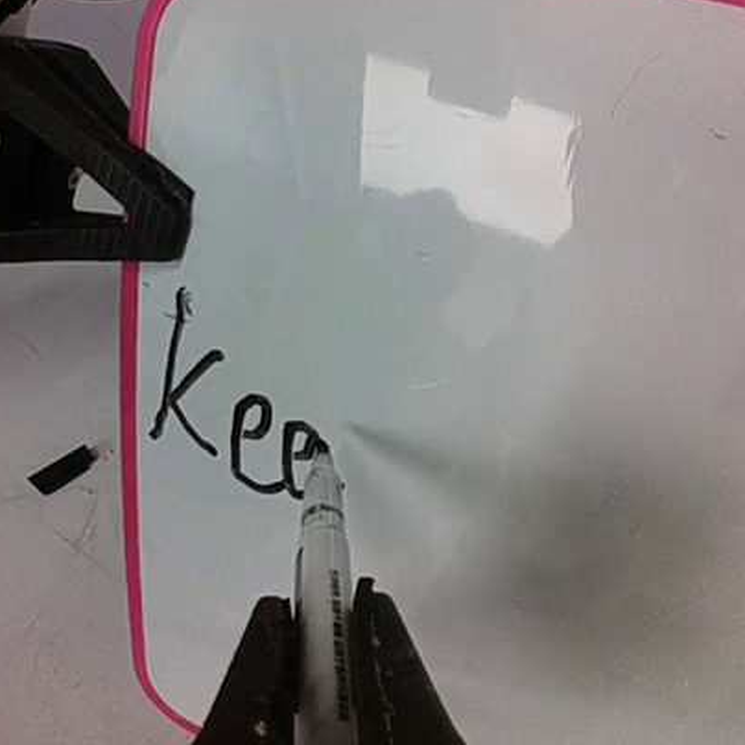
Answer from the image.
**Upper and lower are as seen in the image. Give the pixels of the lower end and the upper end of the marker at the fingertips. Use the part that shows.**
(328, 744) and (320, 452)

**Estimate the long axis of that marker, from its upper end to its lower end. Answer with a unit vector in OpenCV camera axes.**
(0.09, 0.36, -0.93)

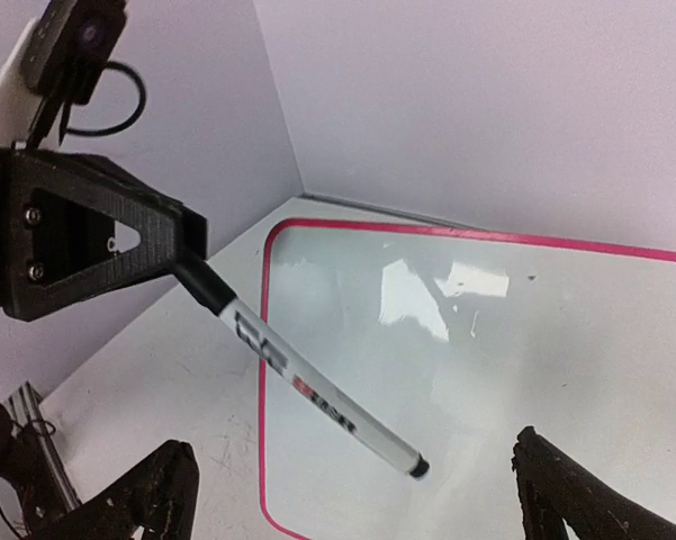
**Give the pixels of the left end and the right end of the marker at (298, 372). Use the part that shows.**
(180, 261) and (425, 474)

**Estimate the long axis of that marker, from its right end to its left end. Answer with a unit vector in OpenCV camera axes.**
(-0.73, -0.68, -0.04)

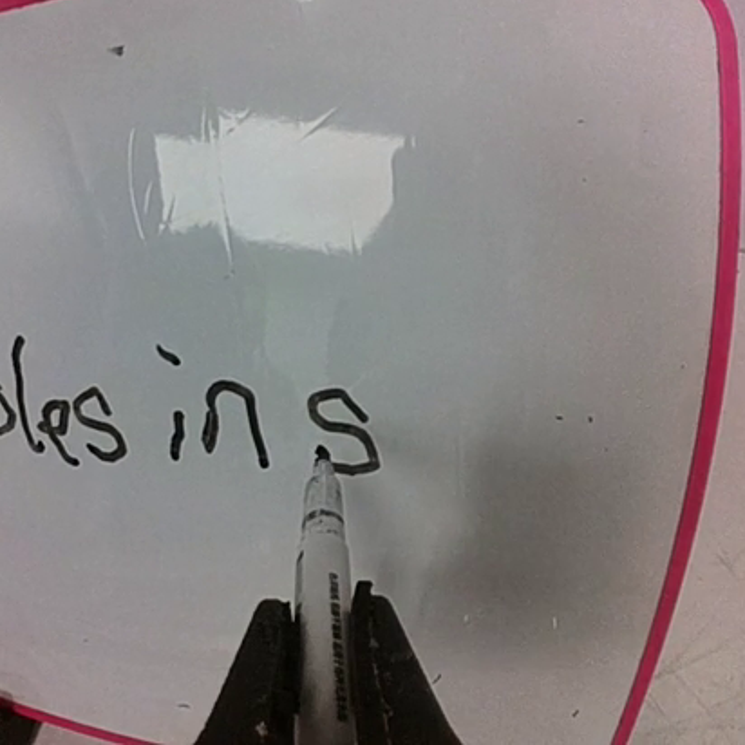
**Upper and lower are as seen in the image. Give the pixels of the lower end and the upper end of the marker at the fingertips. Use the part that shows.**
(323, 744) and (324, 452)

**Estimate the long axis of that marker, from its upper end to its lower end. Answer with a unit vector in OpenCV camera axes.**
(0.07, 0.24, -0.97)

